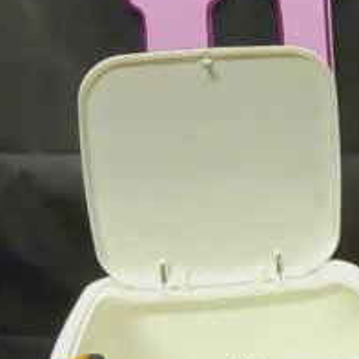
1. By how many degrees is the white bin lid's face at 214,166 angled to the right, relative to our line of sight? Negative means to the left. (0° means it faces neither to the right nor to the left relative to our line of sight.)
4
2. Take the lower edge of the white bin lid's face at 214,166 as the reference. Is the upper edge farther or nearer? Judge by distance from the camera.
nearer
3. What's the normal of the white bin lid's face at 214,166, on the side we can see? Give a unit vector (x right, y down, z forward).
x=0.01, y=0.24, z=-0.97
